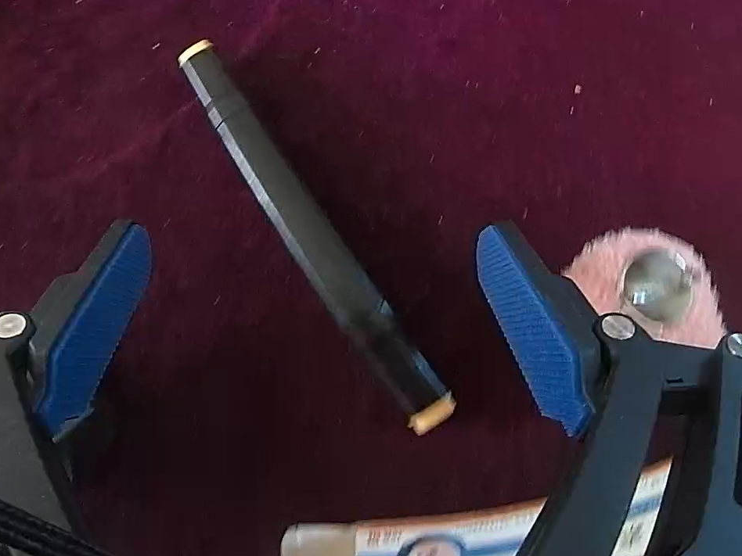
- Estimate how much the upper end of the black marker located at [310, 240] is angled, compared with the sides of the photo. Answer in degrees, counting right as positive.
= -34
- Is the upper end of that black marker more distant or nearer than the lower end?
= more distant
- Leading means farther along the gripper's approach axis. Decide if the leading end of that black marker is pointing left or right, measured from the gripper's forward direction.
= left
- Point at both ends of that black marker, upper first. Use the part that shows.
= [187, 48] and [442, 422]
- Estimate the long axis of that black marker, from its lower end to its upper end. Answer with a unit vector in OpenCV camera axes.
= (-0.58, -0.81, 0.14)
